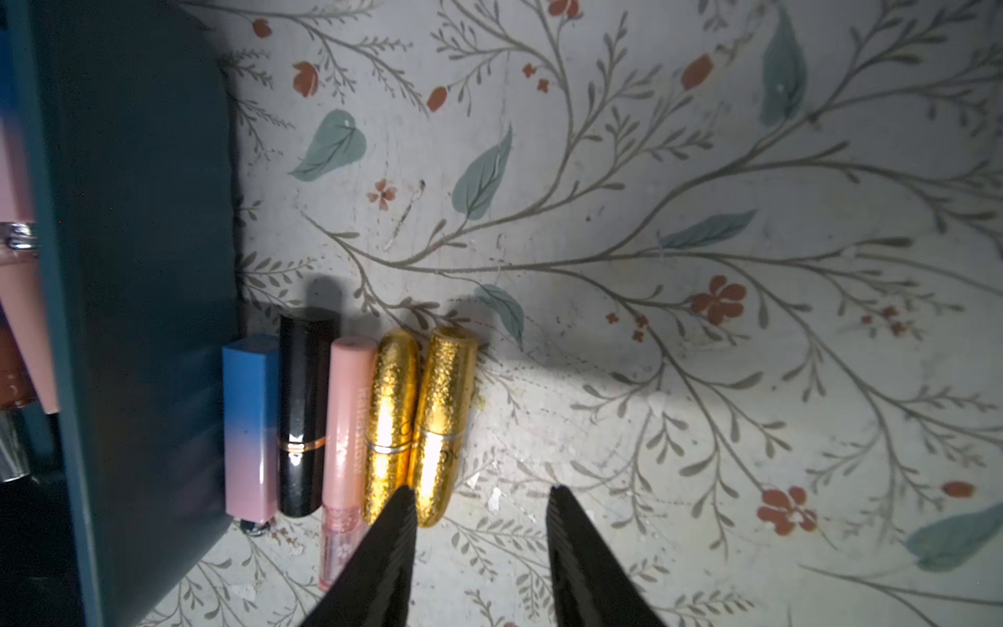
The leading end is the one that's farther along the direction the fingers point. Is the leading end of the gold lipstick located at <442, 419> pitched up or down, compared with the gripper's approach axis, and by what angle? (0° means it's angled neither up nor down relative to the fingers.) 70° up
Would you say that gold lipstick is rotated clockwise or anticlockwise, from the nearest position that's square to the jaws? clockwise
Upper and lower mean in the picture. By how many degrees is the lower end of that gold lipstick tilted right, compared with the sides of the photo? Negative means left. -7
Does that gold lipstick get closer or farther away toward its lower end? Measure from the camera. farther away
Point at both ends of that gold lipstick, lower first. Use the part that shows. <427, 526> and <454, 327>
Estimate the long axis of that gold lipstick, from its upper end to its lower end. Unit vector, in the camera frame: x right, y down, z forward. (-0.15, 0.98, 0.12)
